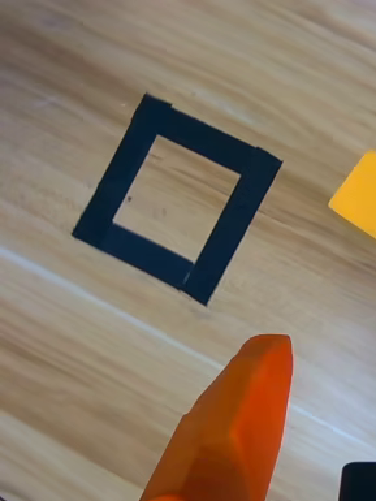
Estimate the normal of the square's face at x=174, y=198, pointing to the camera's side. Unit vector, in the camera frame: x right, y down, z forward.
[-0.45, -0.17, -0.88]
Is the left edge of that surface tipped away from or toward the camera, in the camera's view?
Away.
